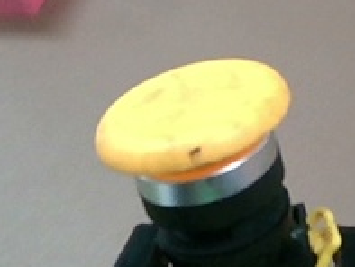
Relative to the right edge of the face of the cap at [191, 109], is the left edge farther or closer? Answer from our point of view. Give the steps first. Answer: Normal (right, down, forward): x=-0.24, y=-0.82, z=-0.52
Result: Farther
